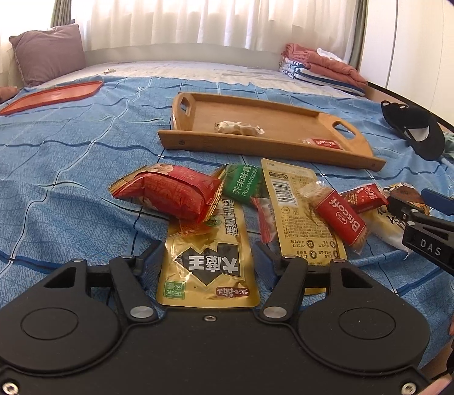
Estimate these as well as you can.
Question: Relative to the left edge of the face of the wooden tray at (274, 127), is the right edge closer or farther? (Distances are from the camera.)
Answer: Farther.

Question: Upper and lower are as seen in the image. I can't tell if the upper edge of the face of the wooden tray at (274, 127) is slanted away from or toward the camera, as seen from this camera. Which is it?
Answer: Away.

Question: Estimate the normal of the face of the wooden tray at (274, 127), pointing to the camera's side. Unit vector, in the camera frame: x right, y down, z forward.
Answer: x=0.13, y=-0.79, z=-0.59

